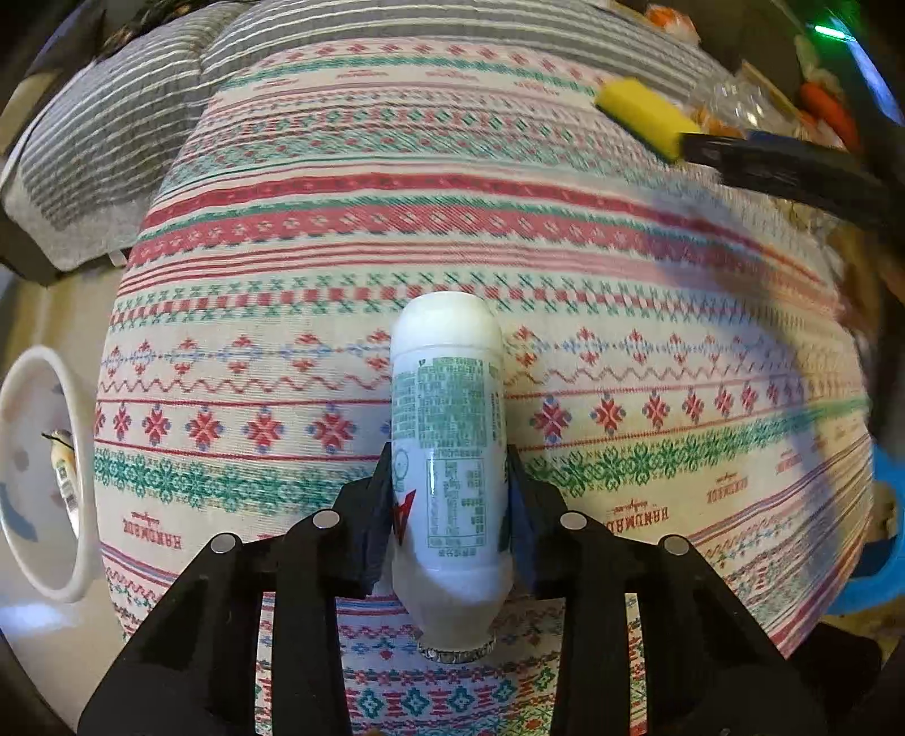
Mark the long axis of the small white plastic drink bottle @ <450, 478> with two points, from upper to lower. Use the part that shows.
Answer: <449, 291> and <452, 662>
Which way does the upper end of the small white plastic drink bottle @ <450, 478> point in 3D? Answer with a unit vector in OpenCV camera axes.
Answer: (-0.01, -0.96, 0.28)
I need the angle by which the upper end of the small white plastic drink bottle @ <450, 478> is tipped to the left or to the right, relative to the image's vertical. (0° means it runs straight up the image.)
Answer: Left by 1 deg.
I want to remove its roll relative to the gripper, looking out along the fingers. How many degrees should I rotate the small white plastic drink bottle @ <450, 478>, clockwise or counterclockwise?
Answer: Turn it CW by 1 deg.
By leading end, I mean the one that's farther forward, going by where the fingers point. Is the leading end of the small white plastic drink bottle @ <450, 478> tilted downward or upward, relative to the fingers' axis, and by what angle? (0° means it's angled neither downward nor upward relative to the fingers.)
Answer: Up by 59 deg.
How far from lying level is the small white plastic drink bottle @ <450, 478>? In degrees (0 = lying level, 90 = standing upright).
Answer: 1 deg.
